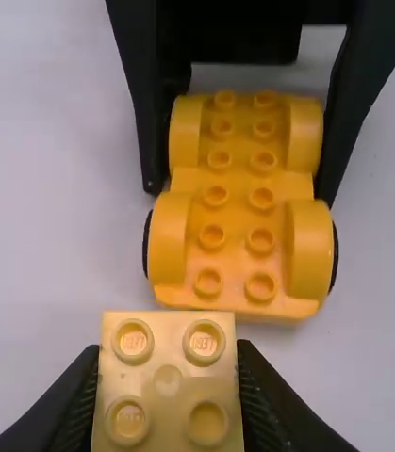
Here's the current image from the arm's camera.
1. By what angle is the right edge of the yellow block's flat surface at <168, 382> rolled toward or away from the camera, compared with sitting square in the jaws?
3 degrees toward the camera
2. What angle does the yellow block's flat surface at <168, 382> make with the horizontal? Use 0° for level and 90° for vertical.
6 degrees
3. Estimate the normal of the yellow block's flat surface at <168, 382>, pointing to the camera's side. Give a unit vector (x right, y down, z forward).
[0.02, -0.43, -0.90]
